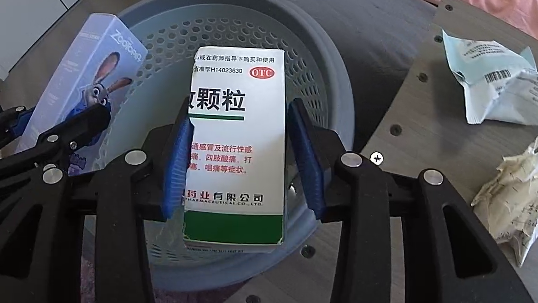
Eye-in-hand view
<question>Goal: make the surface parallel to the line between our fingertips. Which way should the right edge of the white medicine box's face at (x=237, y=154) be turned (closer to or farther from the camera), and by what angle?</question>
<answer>Turn it 3° farther from the camera.</answer>
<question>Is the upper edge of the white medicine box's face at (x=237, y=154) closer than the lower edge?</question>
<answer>No.</answer>
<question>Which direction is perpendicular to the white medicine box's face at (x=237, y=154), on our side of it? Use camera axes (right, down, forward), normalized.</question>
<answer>[0.04, -0.16, -0.99]</answer>
